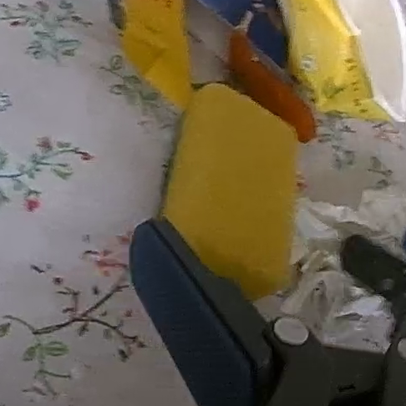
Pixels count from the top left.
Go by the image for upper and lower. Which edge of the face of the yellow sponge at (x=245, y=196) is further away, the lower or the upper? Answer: upper
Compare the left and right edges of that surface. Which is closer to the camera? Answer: left
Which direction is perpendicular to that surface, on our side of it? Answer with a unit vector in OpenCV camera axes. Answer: (0.57, -0.36, -0.74)
